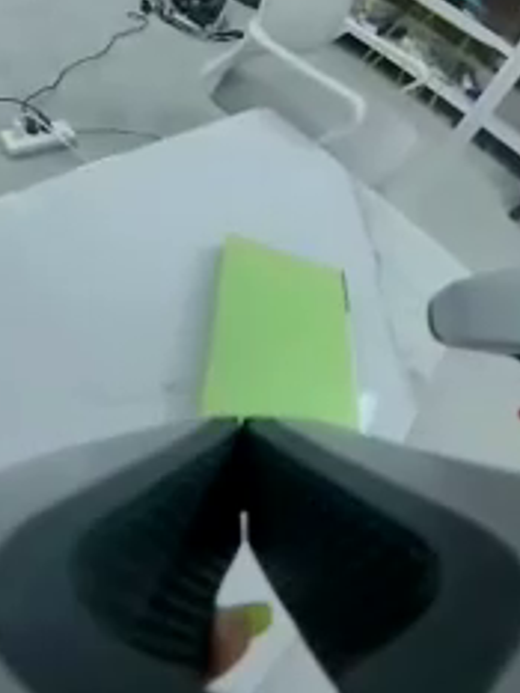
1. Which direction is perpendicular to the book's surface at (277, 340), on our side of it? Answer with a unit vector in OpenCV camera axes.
x=0.39, y=-0.46, z=-0.79
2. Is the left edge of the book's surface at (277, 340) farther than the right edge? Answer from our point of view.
No.
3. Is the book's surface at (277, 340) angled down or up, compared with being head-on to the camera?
Up.
